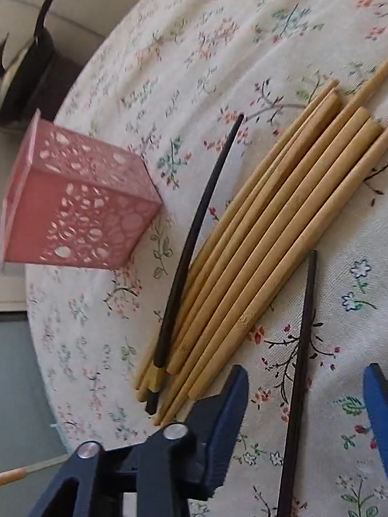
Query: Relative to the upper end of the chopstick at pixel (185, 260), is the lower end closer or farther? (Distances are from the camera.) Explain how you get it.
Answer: Ends: lower (150, 414); upper (241, 113)
Axis, upper to lower (right, down, forward): x=-0.29, y=0.95, z=0.11
Result: Farther
